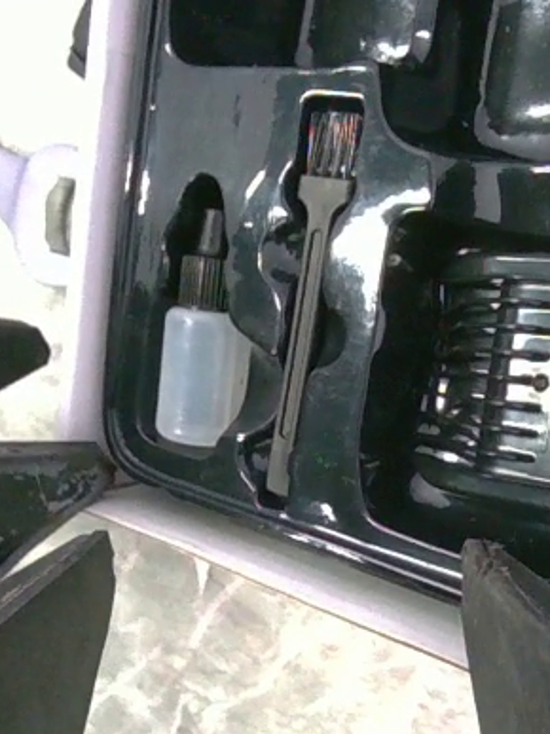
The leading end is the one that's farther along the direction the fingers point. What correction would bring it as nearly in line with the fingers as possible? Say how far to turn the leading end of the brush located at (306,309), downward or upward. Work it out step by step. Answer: Ends: upper (337,109); lower (277,495)
Axis, lower to upper (right, down, forward): (0.15, -0.98, -0.14)
Fingers: (0.04, -0.69, 0.72)
Result: Turn it 54 deg down.
